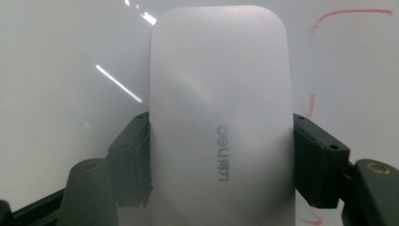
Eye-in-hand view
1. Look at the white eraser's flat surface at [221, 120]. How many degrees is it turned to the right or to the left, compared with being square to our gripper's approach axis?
0 degrees.
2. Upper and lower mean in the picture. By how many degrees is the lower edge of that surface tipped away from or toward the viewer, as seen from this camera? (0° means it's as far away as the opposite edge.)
Toward the viewer by 2 degrees.
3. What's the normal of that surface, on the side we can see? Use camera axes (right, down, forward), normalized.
(0.01, -0.07, -1.00)
